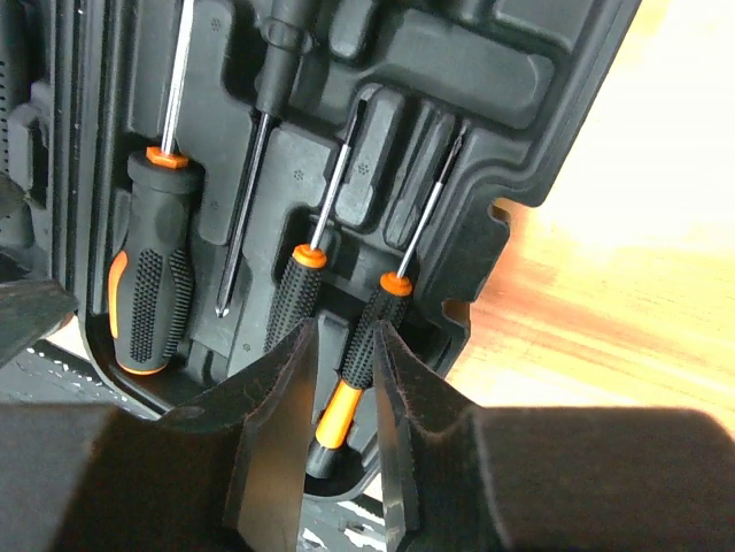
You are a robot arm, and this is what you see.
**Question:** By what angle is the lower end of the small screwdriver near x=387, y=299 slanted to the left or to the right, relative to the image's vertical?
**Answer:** 24° to the left

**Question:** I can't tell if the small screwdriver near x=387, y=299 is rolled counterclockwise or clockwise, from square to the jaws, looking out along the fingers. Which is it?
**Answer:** clockwise

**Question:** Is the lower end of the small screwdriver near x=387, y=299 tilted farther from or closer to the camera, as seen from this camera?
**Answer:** farther from the camera

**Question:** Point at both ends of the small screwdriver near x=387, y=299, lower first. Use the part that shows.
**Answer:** x=310, y=475 and x=463, y=128

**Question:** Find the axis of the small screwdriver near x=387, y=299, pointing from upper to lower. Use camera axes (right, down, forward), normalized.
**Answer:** x=-0.34, y=0.84, z=0.43

